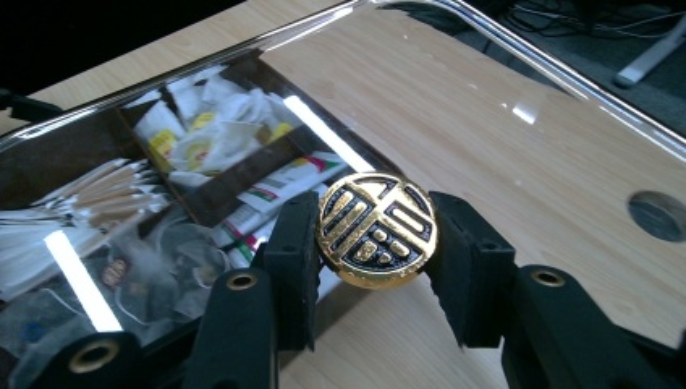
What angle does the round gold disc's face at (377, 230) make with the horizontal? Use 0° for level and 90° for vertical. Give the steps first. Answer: Normal (right, down, forward): (-0.10, -0.51, -0.85)
Up: (-0.03, -0.57, -0.82)
Result: 5 degrees
